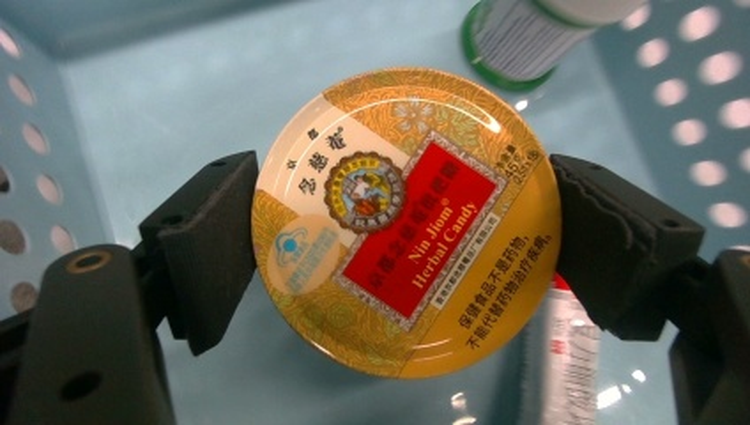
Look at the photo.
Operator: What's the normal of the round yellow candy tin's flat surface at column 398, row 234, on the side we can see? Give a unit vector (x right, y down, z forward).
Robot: (0.02, -0.02, -1.00)
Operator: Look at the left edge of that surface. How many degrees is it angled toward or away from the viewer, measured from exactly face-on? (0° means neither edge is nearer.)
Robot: 5° toward
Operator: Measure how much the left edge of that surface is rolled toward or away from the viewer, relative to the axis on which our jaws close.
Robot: 1° toward
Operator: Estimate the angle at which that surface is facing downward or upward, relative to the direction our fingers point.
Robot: 19° up
